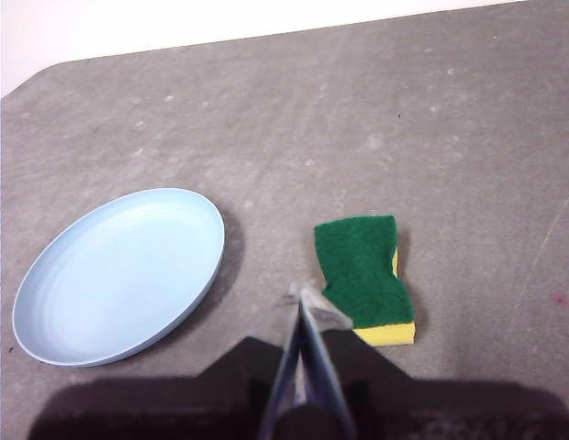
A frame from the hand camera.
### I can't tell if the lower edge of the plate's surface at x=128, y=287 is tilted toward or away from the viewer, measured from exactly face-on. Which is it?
Toward the viewer

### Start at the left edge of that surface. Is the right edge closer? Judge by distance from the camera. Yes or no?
Yes

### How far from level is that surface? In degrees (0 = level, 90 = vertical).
1°

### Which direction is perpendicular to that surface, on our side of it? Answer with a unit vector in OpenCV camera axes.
[-0.23, -0.67, -0.70]

